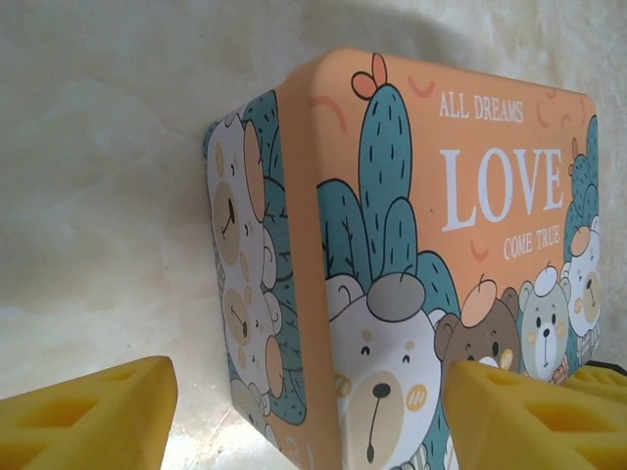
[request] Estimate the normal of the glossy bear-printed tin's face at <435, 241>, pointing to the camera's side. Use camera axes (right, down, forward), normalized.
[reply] [0.60, 0.03, -0.80]
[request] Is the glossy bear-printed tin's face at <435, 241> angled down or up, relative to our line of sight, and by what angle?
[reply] 4° down
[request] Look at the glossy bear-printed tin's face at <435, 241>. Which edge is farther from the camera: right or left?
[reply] Right
